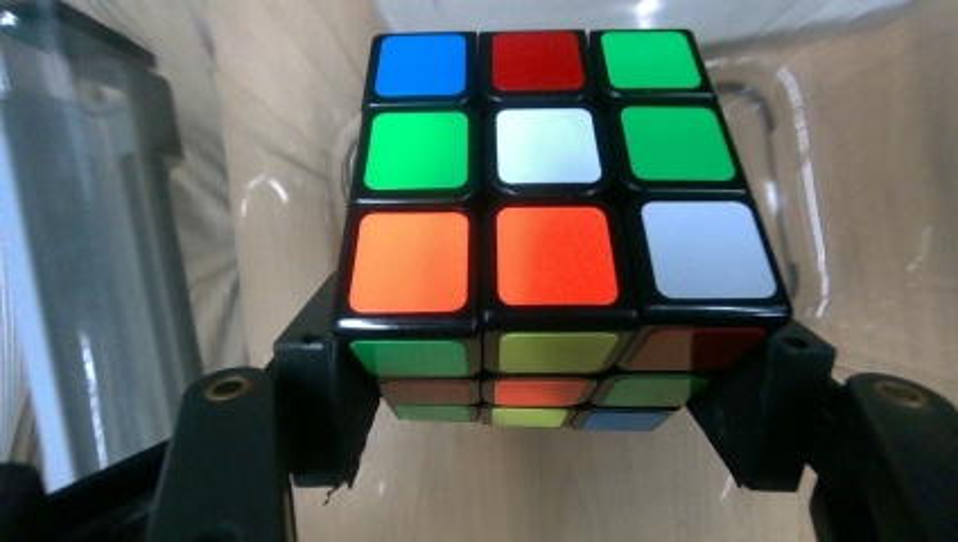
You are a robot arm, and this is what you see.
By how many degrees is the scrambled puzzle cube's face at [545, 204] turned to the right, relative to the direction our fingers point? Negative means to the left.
-3
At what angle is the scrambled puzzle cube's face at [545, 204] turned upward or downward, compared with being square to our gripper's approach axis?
45 degrees up.
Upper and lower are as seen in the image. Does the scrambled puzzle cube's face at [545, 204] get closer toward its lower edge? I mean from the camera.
Yep.
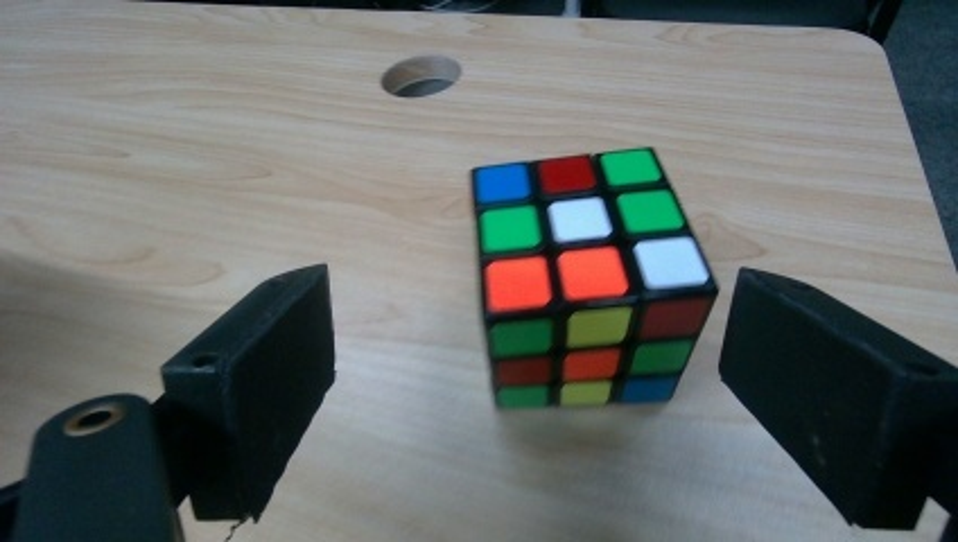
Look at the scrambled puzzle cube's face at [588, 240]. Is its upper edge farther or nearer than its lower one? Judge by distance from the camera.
Farther.
